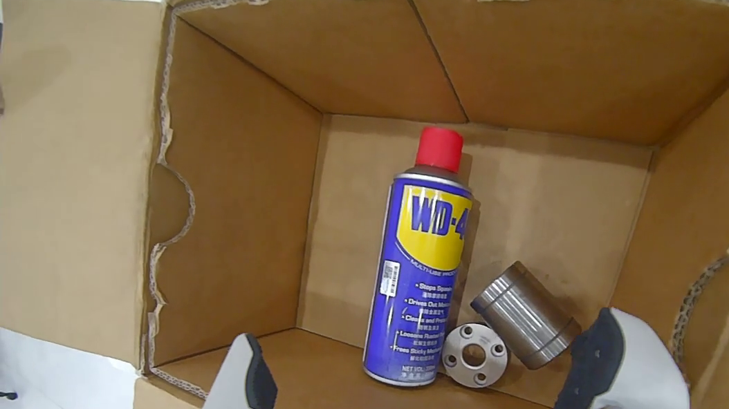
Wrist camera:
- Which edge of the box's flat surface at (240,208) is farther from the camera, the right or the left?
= the right edge
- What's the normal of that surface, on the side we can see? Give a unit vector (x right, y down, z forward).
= (0.86, 0.13, -0.49)
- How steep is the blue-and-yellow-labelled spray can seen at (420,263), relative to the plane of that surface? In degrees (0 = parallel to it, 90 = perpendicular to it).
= 2°
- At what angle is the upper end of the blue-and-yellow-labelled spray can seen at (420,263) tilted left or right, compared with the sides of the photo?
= right by 9°
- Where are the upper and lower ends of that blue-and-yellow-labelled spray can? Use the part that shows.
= (442,128) and (400,387)
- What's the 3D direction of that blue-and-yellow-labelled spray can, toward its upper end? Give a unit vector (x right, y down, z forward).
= (0.15, -0.98, 0.08)
